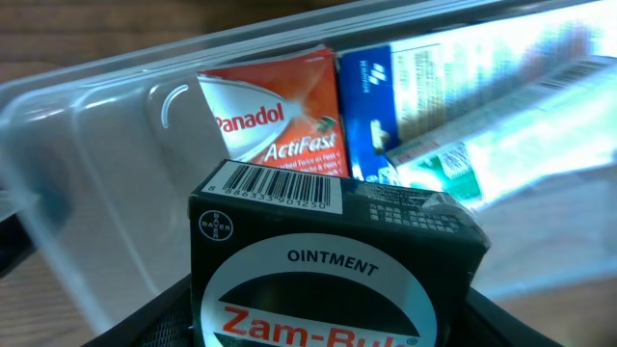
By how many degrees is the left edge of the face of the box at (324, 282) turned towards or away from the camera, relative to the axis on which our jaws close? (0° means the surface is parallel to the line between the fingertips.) away from the camera by 5°
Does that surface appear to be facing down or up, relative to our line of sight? down
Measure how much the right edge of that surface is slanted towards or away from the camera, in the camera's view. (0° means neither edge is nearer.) towards the camera by 4°
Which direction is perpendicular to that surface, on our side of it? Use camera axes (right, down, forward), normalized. (-0.09, 0.33, -0.94)
